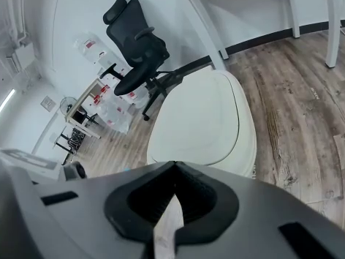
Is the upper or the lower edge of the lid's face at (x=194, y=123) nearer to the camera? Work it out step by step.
Normal (right, down, forward): (-0.58, -0.50, -0.65)
Result: The lower edge

